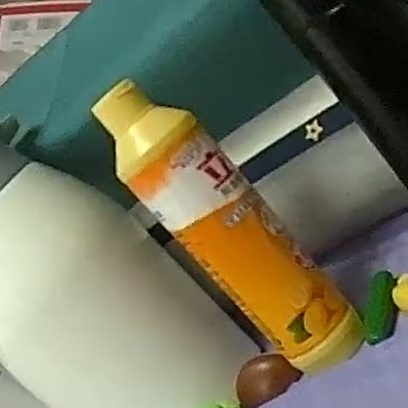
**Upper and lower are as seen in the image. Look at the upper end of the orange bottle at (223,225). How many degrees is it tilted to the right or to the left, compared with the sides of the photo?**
40° left

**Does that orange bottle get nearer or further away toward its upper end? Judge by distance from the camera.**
nearer

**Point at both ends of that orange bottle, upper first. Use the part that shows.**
(111,89) and (340,364)

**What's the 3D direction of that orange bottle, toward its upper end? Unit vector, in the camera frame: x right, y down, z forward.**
x=-0.64, y=-0.76, z=-0.12

